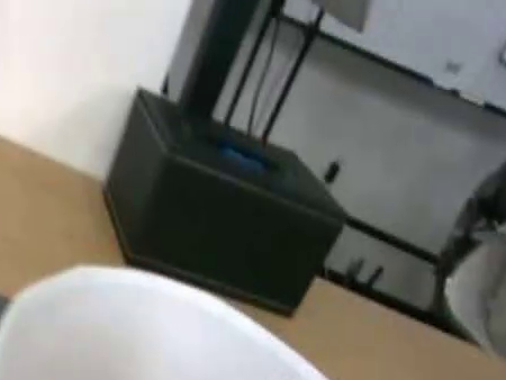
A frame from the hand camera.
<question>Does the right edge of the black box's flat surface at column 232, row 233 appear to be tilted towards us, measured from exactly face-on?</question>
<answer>no</answer>
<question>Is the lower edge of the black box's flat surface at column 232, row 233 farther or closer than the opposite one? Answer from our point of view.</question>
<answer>farther</answer>
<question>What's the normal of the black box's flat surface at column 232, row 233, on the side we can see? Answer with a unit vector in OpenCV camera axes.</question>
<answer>[0.39, 0.44, -0.81]</answer>
